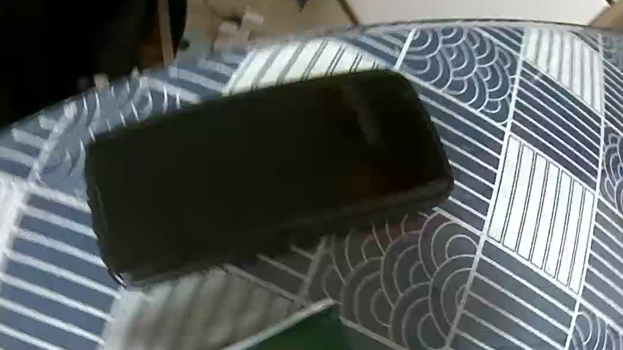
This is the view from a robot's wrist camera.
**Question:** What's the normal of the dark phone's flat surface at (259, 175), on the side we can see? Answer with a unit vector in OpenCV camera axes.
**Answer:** [0.18, -0.37, -0.91]

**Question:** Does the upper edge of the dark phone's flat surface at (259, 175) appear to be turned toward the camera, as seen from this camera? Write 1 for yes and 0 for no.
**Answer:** 0

